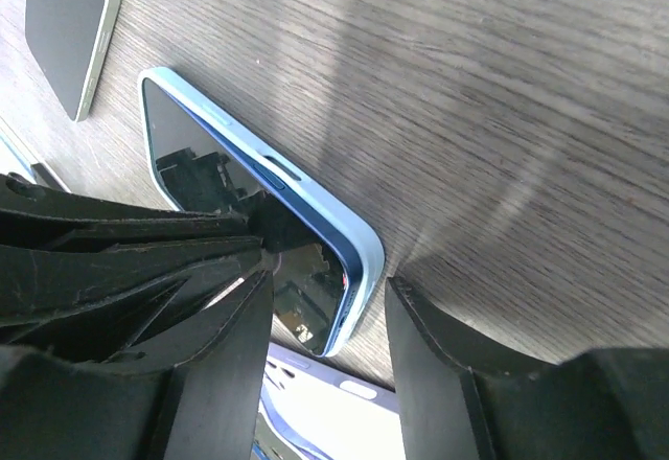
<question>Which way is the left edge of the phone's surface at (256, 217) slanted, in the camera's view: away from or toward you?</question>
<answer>Away.</answer>
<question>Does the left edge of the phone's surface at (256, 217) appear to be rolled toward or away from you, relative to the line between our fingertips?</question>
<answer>Away.</answer>
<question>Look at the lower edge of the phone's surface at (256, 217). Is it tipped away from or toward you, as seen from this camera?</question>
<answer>Away.</answer>
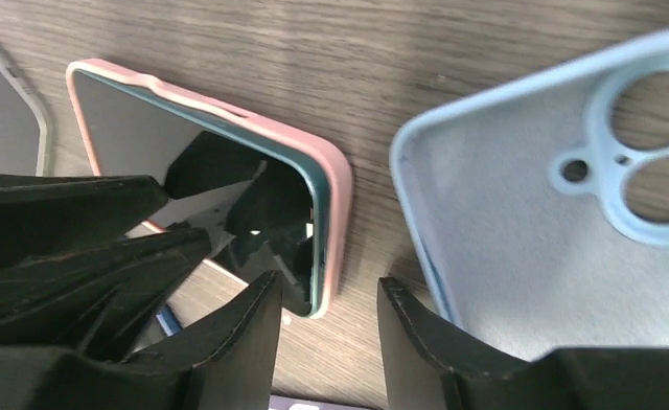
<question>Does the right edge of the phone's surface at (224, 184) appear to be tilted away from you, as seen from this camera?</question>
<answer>Nope.</answer>
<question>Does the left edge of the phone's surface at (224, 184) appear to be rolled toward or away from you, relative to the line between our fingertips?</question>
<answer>Away.</answer>
